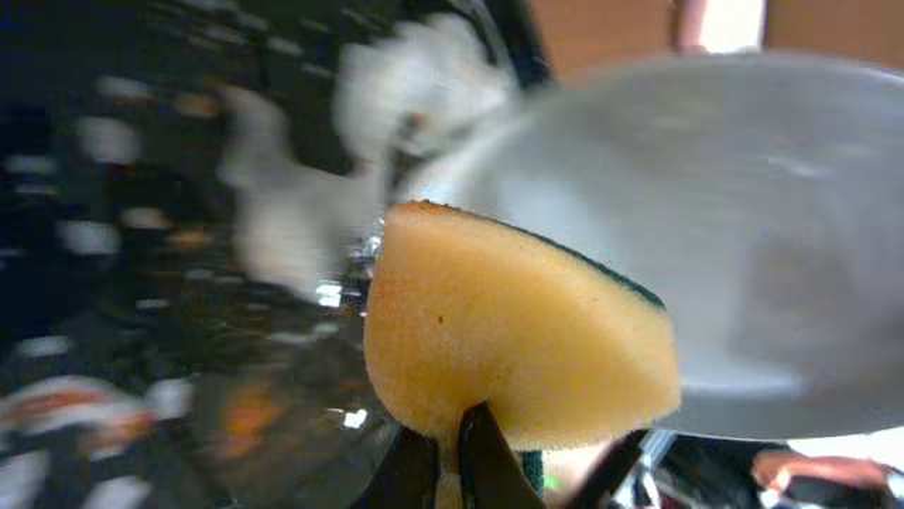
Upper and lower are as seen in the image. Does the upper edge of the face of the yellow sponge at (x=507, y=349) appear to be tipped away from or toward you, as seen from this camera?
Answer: toward
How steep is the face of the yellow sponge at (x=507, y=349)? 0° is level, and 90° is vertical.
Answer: 42°
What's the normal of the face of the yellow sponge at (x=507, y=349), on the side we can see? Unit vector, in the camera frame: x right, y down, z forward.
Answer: [0.05, 0.17, -0.98]
